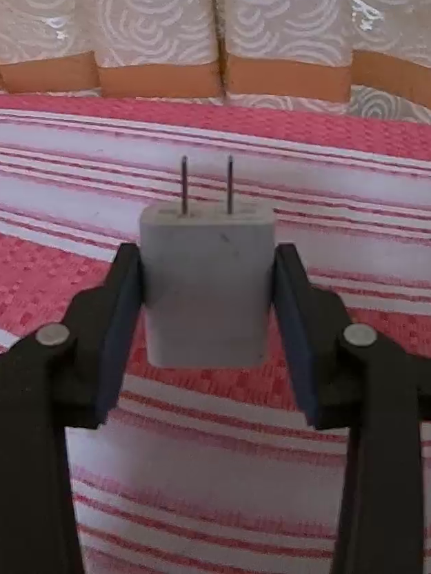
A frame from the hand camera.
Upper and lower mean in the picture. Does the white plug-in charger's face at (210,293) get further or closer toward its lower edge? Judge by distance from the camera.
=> Further
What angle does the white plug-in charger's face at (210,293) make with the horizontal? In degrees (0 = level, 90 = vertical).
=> 66°
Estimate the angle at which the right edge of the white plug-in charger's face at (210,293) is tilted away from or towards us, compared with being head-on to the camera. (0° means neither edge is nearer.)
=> Towards us by 1°
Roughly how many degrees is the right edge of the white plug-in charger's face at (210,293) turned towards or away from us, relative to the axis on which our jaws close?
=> Towards us by 2°
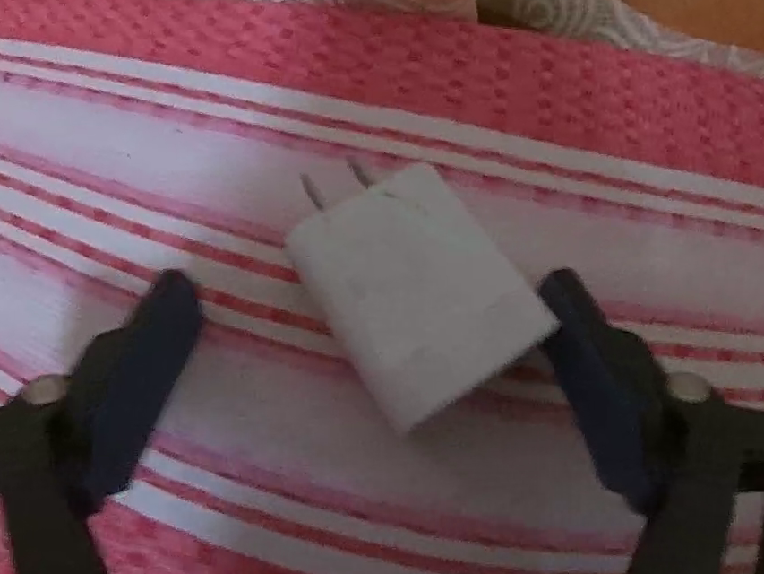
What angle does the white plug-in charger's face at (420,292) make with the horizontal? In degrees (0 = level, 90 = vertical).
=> 10°
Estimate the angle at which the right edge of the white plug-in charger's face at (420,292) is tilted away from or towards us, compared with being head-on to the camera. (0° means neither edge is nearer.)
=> Towards us by 5°
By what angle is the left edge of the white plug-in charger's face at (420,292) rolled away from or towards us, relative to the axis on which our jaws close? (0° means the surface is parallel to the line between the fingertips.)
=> Away from us by 11°
